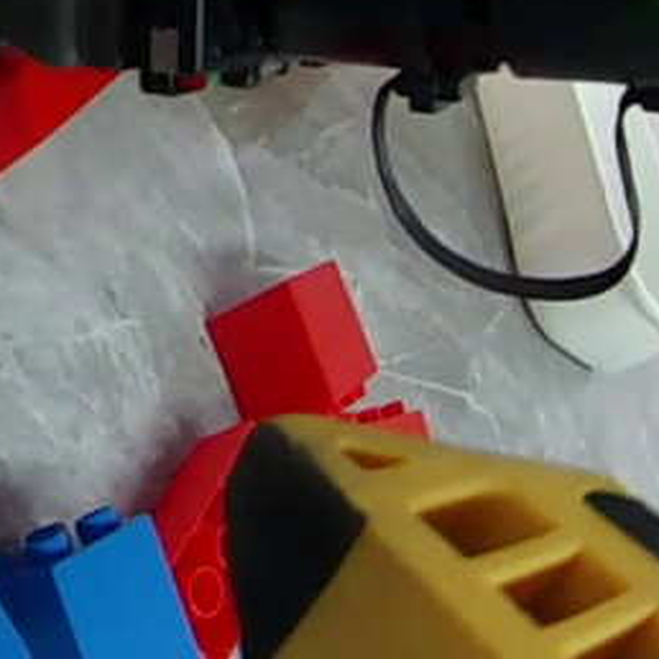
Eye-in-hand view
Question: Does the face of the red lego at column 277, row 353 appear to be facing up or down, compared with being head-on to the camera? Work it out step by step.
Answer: Normal (right, down, forward): x=-0.43, y=0.23, z=-0.87
Result: down

